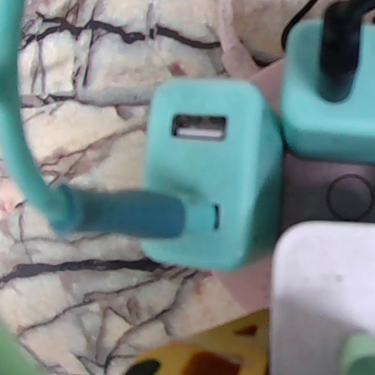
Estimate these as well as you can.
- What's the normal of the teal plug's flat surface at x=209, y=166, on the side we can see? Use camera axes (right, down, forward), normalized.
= x=-0.28, y=-0.04, z=-0.96
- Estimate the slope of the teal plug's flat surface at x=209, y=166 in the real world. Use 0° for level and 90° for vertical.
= 1 degree
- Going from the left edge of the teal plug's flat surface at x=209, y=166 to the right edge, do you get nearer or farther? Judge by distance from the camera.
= nearer
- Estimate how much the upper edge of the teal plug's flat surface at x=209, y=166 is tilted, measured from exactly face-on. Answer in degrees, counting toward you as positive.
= -6
